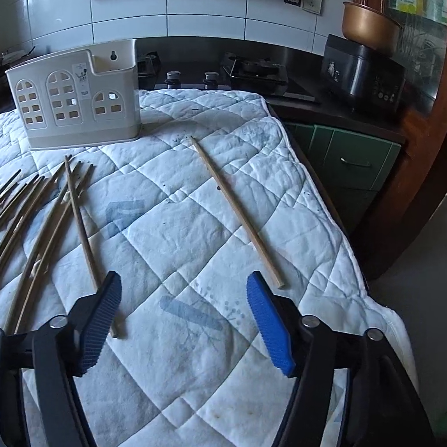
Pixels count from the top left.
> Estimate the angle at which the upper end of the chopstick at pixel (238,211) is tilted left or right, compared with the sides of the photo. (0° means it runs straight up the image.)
31° left
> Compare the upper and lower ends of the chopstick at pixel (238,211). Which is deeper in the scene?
The upper end
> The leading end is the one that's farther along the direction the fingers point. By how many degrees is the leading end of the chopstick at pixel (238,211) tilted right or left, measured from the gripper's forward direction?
18° left
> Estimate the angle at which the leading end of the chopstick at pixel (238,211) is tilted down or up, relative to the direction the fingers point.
32° up
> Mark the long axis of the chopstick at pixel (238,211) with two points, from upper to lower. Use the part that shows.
(190,136) and (282,288)
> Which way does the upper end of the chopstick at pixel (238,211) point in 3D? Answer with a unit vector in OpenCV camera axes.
(-0.38, -0.72, 0.58)
